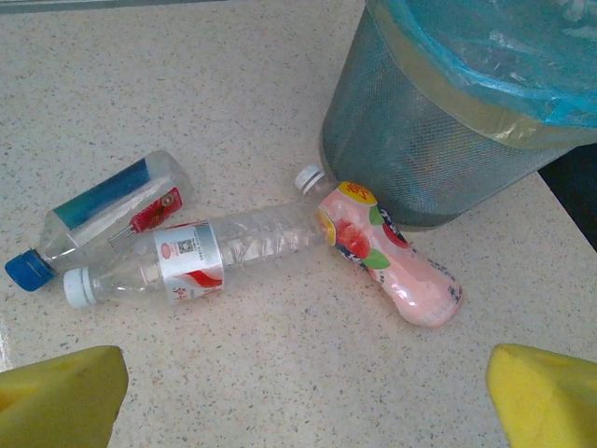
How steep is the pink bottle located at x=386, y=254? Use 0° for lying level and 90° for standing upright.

4°

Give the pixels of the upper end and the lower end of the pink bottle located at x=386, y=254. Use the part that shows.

x=330, y=193 and x=447, y=320

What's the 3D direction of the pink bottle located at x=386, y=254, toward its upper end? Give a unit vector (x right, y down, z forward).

(-0.67, -0.74, 0.08)

